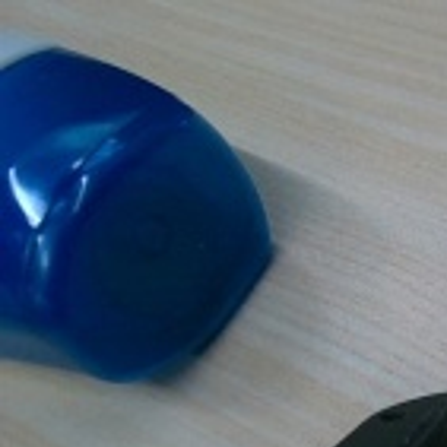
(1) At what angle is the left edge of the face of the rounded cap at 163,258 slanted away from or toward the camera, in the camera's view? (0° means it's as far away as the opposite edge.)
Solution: 43 degrees toward.
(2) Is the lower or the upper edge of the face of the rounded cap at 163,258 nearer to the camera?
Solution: Upper.
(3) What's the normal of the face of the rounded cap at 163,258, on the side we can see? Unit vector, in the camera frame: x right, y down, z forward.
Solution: (0.71, 0.15, -0.69)
